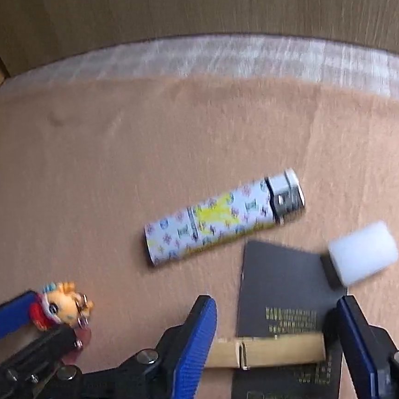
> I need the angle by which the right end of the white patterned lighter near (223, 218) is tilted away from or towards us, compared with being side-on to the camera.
Towards us by 8°
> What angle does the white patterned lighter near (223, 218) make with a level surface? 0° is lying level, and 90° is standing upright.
0°
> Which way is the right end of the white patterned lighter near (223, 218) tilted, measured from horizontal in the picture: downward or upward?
Upward
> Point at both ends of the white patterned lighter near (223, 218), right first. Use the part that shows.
(301, 188) and (145, 249)
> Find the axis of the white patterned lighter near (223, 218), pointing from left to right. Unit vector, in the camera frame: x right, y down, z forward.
[0.91, -0.36, -0.17]
